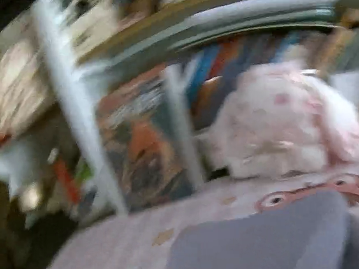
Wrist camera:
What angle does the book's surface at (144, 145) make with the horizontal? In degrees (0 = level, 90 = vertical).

77 degrees

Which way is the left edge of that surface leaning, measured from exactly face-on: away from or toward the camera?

away from the camera

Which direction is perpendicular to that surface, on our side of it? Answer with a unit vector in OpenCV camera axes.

(-0.54, 0.13, -0.83)

